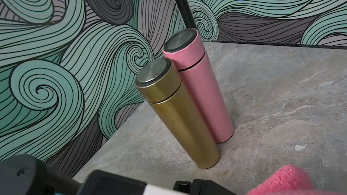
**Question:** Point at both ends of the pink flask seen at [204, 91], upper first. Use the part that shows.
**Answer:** [178, 32] and [226, 140]

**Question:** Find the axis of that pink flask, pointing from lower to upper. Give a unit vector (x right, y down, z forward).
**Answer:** [-0.48, -0.71, -0.51]

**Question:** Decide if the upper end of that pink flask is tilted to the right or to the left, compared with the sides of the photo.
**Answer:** Left.

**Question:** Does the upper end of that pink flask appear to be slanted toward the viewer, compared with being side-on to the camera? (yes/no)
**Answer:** Yes.

